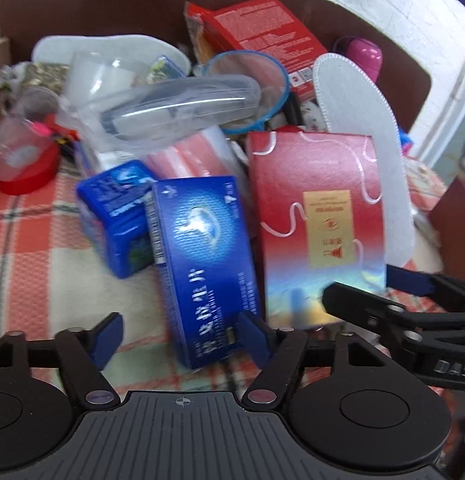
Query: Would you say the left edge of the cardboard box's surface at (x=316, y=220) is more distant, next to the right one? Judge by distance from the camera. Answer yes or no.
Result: no
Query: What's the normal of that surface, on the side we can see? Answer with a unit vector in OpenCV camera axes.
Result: x=0.13, y=0.04, z=-0.99
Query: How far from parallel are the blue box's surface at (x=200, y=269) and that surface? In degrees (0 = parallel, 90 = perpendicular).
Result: 28 degrees
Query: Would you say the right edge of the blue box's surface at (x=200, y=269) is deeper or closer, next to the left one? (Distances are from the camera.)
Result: deeper
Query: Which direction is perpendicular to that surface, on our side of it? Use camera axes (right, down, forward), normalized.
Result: x=0.56, y=-0.11, z=-0.82
